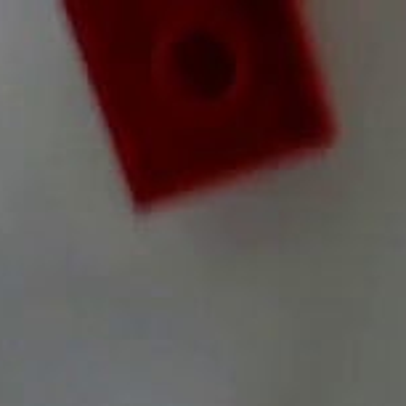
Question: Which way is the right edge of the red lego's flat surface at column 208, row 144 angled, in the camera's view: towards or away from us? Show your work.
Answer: Normal (right, down, forward): x=-0.20, y=0.11, z=-0.97
Result: Towards.

